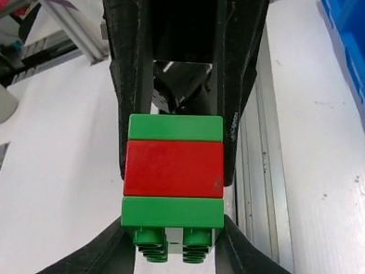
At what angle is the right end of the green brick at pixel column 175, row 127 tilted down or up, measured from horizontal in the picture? 2° down.
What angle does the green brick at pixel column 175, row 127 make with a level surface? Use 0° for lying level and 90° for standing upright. 26°.
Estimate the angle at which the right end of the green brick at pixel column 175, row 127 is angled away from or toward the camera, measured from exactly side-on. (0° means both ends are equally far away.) 3° toward.
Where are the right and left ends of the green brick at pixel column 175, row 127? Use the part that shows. column 222, row 129 and column 128, row 126
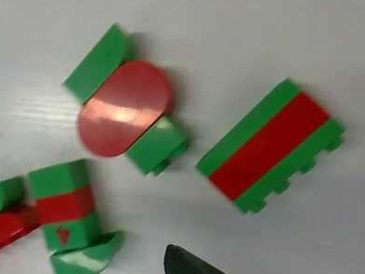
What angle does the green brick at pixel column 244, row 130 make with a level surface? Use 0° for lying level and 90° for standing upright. 0°.
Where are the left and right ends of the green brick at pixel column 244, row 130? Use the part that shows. column 200, row 171 and column 294, row 83
